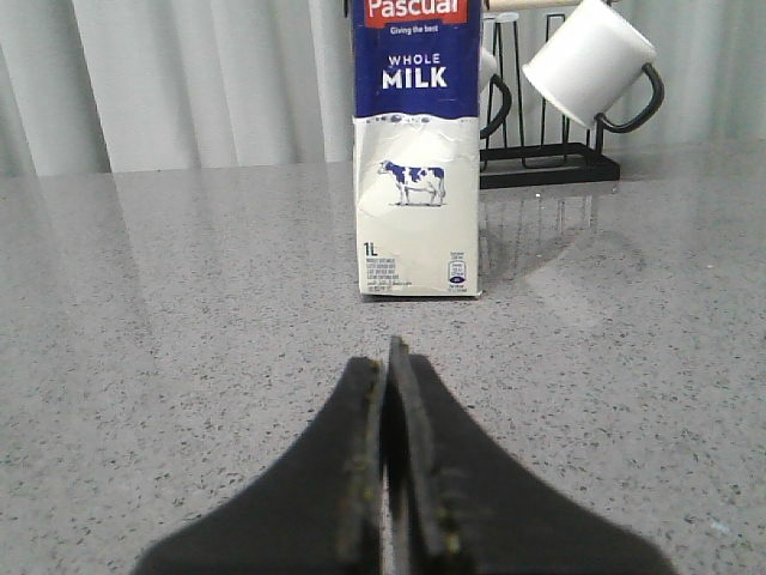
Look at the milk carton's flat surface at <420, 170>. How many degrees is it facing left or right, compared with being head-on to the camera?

Left by 4°

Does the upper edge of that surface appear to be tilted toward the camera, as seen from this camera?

Yes

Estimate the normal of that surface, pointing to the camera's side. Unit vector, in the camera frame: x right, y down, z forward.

(-0.13, 0.39, -0.91)

